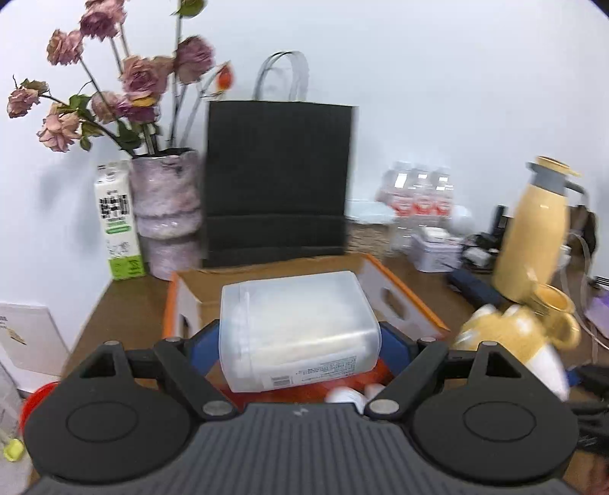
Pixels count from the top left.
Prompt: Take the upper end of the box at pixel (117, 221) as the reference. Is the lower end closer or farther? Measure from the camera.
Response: farther

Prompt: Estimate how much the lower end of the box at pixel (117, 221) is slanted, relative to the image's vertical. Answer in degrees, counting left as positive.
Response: -9

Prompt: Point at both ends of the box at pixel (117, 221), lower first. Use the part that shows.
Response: (129, 279) and (110, 163)

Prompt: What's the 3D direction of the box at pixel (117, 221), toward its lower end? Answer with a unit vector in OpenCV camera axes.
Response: x=-0.04, y=0.92, z=0.39

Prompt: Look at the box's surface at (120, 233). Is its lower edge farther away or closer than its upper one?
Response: farther away

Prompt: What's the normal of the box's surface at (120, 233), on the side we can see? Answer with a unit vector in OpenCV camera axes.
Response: x=0.42, y=0.39, z=-0.82

